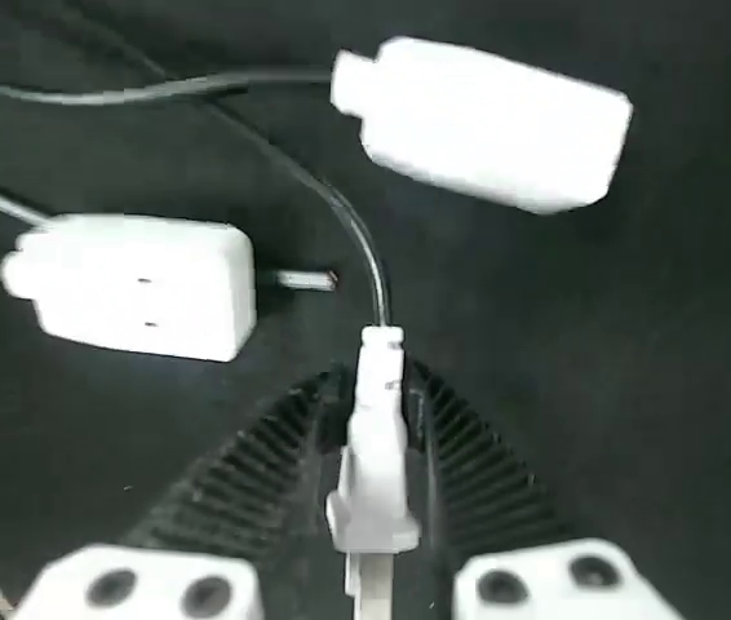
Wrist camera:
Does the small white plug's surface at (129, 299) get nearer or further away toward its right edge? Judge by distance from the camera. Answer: Nearer
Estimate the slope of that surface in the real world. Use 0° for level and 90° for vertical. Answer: 1°
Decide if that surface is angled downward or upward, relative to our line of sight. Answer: Downward
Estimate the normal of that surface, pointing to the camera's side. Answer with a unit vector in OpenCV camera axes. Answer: (-0.10, 0.40, -0.91)
